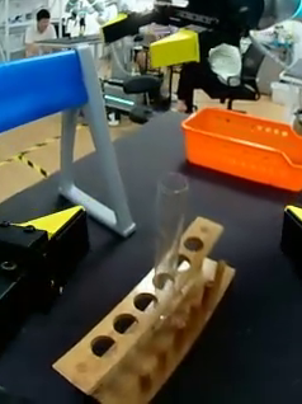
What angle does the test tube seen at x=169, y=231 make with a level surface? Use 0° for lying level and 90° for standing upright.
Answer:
87 degrees
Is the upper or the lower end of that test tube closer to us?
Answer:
Upper
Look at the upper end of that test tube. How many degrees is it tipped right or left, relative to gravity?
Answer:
2 degrees right
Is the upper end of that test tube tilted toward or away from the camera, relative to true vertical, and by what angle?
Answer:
2 degrees away
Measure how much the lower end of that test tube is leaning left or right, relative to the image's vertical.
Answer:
6 degrees left
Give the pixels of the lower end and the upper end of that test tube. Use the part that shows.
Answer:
x=163, y=289 and x=175, y=173
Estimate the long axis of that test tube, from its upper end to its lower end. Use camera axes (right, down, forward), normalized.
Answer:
[-0.04, 0.78, 0.62]
